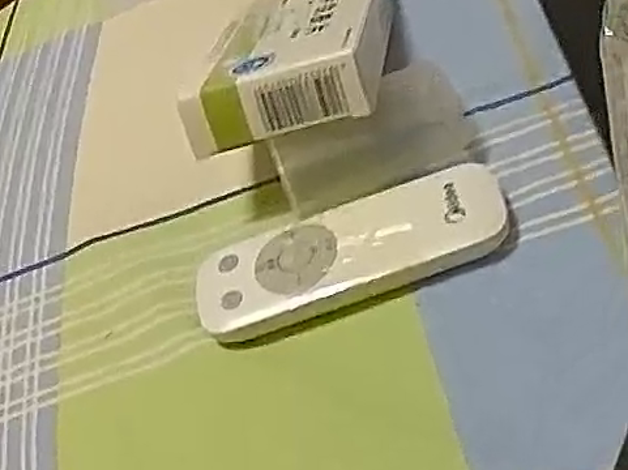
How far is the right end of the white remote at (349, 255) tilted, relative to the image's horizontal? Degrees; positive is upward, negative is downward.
19

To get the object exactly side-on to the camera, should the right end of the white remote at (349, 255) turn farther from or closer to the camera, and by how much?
Turn it 7 degrees farther from the camera

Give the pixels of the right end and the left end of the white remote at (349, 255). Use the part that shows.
(505, 202) and (195, 309)

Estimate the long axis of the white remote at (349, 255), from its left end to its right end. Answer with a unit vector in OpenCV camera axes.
(0.94, -0.32, -0.14)

